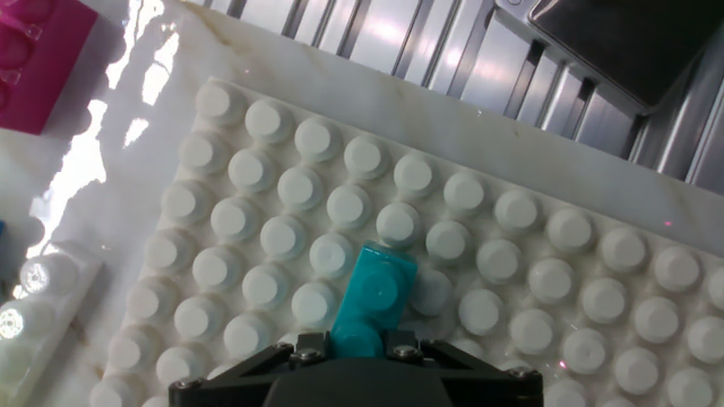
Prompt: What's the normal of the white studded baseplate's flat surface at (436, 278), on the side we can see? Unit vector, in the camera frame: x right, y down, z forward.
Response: x=-0.04, y=0.03, z=-1.00

